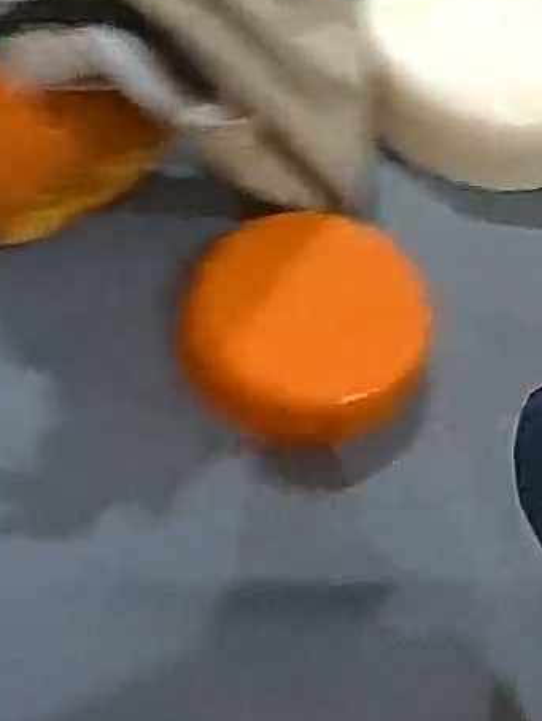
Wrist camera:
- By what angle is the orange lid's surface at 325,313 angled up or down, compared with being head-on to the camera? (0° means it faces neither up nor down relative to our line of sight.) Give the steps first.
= Normal (right, down, forward): [0.19, -0.45, -0.87]
Result: 30° up.
